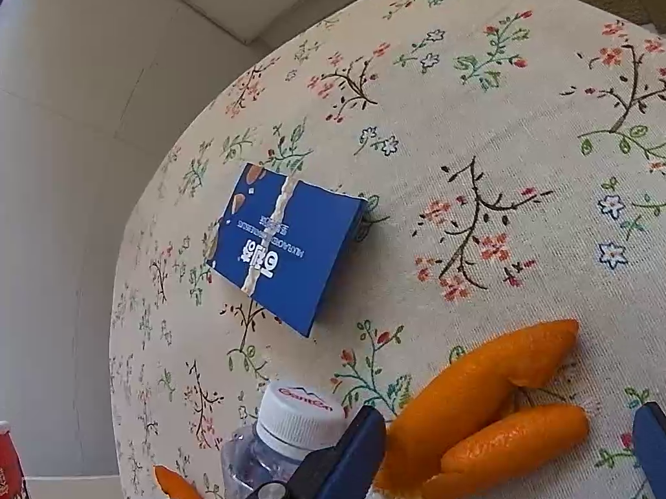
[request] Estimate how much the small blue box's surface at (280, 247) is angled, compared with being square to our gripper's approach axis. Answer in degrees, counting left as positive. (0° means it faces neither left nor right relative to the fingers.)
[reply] 16
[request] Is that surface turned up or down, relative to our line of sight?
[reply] Up
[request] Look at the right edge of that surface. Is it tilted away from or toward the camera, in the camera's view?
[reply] Toward
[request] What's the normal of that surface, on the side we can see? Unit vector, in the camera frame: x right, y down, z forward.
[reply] (-0.63, -0.27, -0.73)
